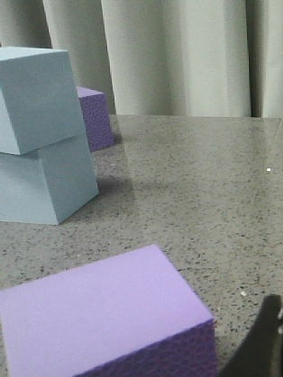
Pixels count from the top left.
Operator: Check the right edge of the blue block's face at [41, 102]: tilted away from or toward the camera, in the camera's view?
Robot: away
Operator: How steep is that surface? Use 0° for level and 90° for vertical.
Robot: 90°
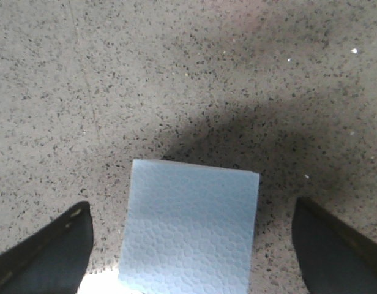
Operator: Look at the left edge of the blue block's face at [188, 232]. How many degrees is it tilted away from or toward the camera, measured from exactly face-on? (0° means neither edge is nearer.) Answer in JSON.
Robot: {"direction": "away", "degrees": 5}
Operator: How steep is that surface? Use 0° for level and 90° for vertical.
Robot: 1°
